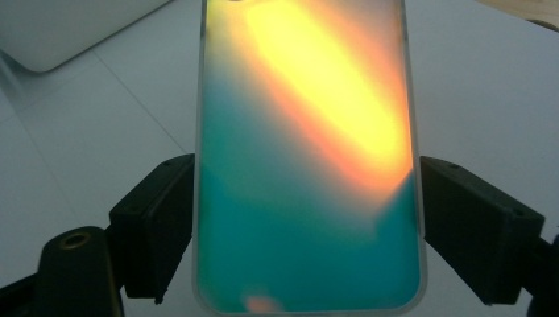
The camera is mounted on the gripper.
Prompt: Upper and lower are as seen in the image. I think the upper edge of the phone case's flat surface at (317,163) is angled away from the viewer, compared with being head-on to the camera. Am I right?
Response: Yes.

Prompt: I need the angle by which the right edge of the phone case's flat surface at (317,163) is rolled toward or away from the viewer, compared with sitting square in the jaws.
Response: 0°.

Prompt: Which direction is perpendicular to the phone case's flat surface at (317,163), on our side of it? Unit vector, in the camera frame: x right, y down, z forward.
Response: x=0.00, y=-0.16, z=-0.99

